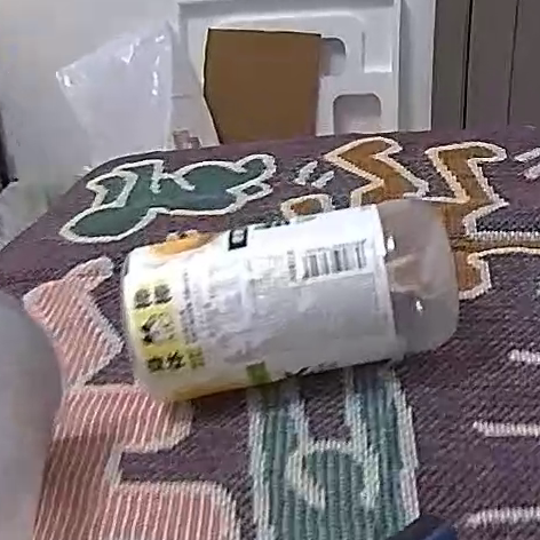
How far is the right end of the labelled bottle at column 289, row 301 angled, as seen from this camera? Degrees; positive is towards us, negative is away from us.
2
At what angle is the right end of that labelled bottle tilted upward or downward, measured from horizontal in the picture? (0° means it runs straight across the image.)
upward by 11°
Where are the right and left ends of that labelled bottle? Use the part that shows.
column 455, row 271 and column 125, row 334
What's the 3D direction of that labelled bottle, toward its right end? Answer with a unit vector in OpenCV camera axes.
[0.98, -0.17, -0.05]
